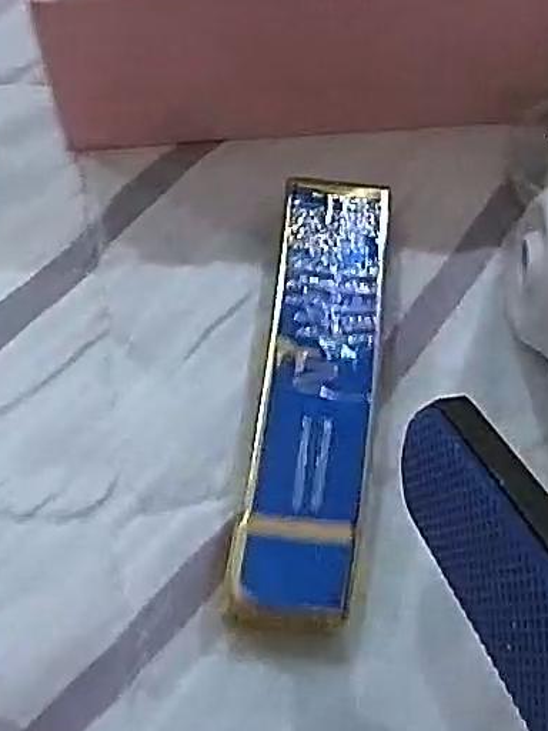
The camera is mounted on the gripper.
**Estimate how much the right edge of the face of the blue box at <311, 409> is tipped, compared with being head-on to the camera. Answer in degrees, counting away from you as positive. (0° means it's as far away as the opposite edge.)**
4

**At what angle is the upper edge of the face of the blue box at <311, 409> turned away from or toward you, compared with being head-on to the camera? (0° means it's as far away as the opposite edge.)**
17° away from me

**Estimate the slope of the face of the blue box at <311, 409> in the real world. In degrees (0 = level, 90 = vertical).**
2°

